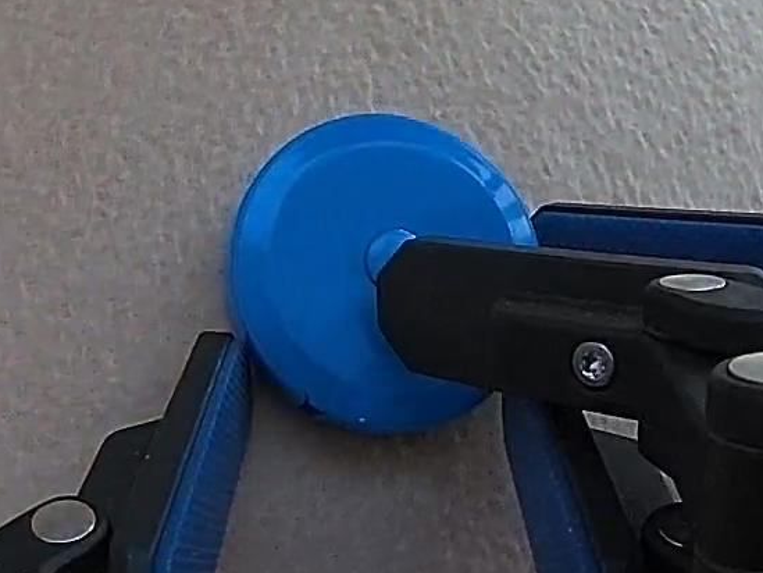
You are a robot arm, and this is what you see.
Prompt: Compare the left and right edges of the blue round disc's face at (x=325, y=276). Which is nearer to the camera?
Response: the left edge

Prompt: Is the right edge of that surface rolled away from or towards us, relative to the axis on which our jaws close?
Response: away from us

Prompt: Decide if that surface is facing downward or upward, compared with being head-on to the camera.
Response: upward

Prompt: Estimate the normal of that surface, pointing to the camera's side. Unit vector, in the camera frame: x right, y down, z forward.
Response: [0.26, -0.19, -0.95]

